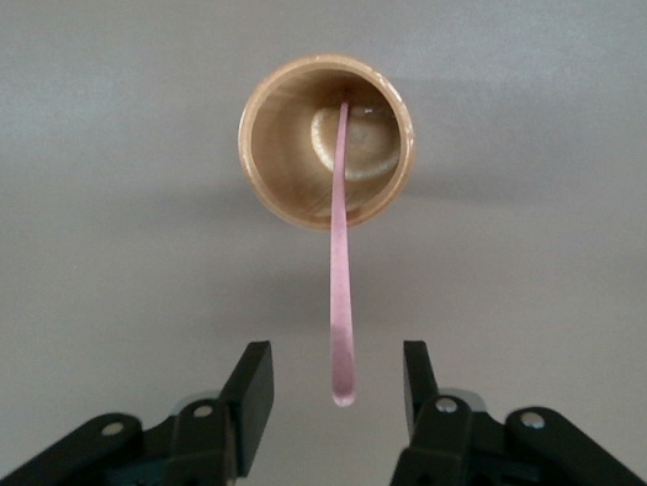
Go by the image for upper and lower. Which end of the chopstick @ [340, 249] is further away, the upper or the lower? upper
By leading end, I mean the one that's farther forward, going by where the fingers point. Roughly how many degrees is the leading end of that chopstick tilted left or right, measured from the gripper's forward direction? 3° left
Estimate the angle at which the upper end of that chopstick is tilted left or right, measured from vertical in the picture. 1° left
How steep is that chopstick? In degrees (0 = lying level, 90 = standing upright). 60°
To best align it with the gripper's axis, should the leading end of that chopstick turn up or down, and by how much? turn it 31° down
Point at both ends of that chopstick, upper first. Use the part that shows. [338, 103] and [342, 406]
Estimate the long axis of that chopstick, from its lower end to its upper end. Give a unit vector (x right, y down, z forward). [0.01, -0.69, 0.72]
